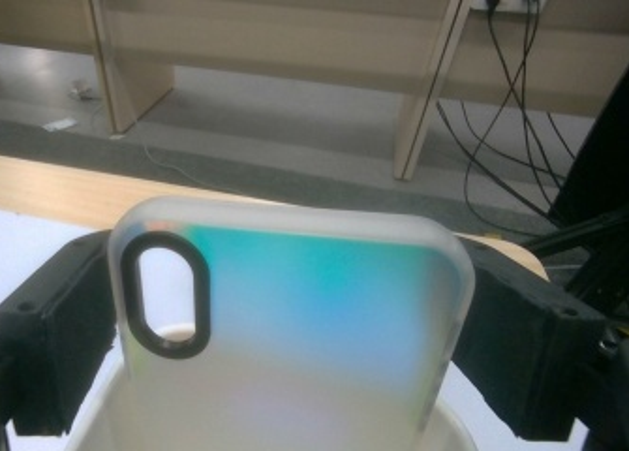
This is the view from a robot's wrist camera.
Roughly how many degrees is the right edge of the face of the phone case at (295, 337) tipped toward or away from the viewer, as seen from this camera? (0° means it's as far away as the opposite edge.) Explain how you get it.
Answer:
Normal (right, down, forward): (0.09, 0.40, -0.91)
Result: Away from the viewer by 3 deg.
